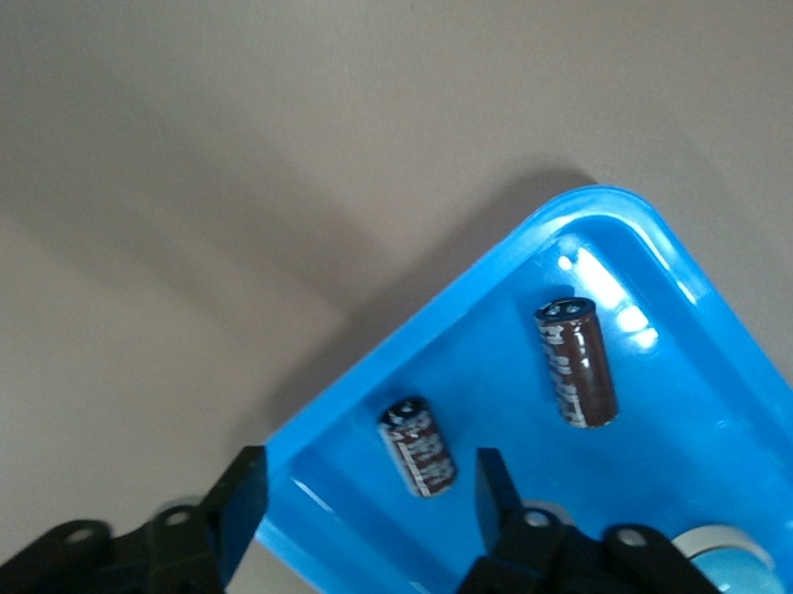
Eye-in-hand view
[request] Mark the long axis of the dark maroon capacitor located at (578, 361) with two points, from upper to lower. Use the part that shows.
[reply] (564, 298) and (591, 427)
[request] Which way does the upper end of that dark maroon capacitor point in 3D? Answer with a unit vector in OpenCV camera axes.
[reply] (-0.29, -0.92, -0.26)
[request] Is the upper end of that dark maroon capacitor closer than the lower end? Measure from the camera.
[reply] Yes.
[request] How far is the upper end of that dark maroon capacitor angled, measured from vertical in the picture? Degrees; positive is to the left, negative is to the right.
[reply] 12
